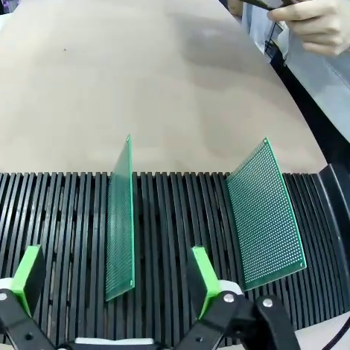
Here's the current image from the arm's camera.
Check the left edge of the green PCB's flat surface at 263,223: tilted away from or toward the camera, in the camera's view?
Away from the camera
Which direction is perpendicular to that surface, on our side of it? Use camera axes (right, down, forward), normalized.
x=-0.92, y=-0.12, z=-0.38
